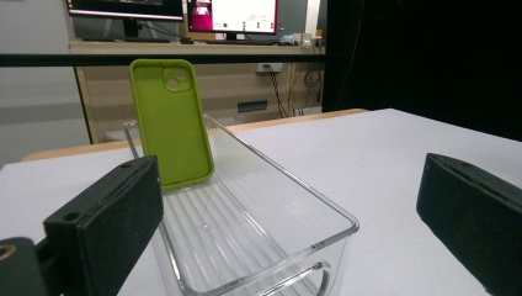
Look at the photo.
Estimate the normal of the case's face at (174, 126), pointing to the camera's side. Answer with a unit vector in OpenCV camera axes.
[0.44, -0.17, -0.88]

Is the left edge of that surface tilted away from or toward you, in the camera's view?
toward

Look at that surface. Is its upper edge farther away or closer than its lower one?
farther away

